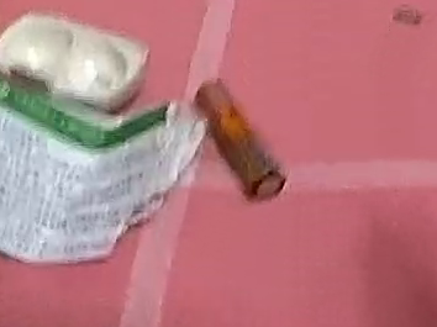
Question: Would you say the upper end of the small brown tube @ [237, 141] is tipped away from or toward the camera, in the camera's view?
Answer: away from the camera

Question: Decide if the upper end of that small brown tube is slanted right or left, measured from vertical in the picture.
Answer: left

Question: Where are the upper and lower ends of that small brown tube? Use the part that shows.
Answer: [203, 85] and [272, 197]

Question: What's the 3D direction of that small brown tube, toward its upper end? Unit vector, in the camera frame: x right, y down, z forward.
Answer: x=-0.39, y=-0.71, z=0.59

